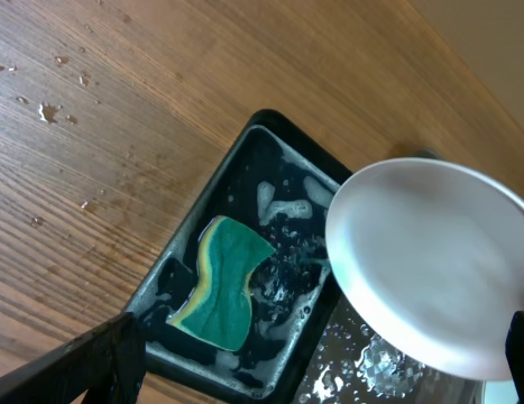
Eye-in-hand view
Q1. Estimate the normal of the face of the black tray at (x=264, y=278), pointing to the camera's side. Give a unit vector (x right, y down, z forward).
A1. [0.36, -0.10, -0.93]

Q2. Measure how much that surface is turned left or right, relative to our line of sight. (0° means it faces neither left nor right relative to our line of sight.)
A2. right by 21°

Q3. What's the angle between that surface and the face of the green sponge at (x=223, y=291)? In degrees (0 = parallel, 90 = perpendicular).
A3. 2°

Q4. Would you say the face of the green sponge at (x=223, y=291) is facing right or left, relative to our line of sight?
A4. right

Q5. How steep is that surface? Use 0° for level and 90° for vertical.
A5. 2°

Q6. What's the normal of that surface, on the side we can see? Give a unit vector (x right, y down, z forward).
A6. [0.34, -0.09, -0.94]

